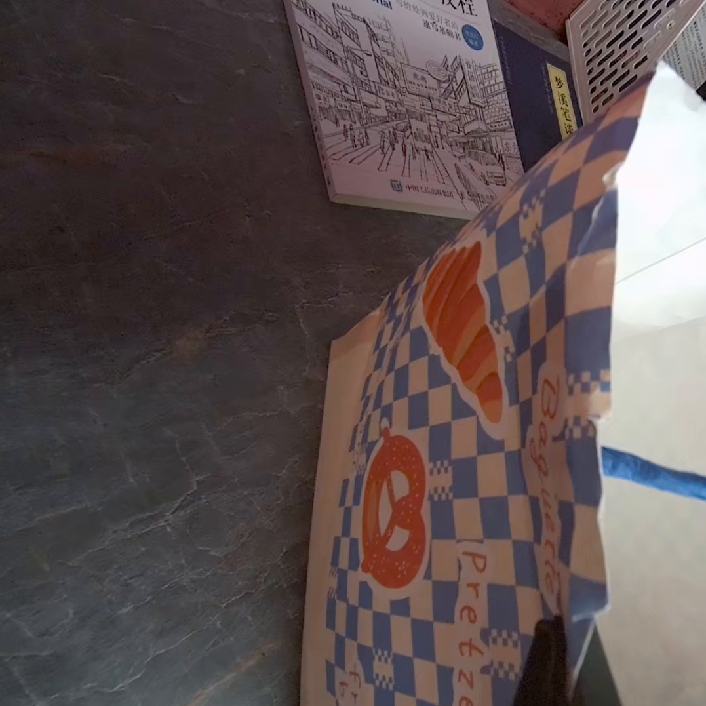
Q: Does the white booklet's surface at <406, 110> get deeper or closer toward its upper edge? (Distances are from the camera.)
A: deeper
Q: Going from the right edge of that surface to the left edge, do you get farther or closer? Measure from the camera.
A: closer
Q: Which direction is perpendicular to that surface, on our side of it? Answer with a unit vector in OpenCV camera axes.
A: (0.34, -0.23, -0.91)
